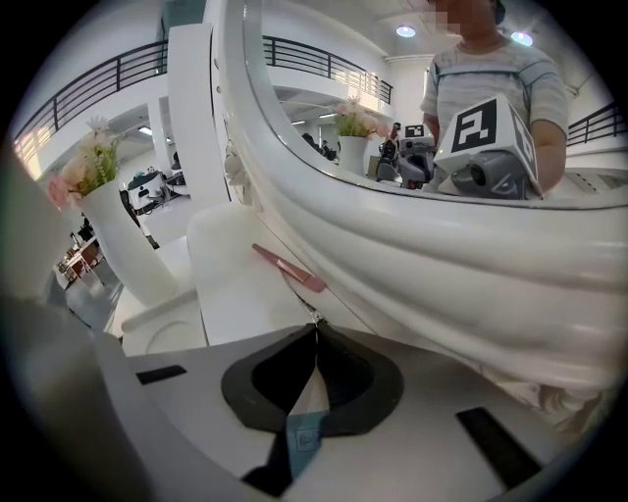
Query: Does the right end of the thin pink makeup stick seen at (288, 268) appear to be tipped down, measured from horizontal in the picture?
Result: yes
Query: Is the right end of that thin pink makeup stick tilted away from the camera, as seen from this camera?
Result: no
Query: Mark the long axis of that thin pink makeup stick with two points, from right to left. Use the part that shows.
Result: (324, 290) and (252, 245)
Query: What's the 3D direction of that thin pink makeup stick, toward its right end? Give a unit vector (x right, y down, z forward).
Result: x=0.80, y=0.39, z=-0.45
